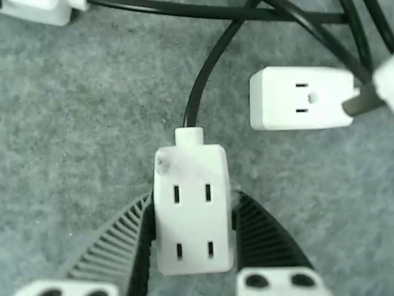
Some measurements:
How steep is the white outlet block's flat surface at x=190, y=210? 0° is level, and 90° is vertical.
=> 16°
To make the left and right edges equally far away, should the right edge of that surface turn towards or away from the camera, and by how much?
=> turn it 1° away from the camera
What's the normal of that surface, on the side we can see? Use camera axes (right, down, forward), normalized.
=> x=0.00, y=-0.04, z=-1.00
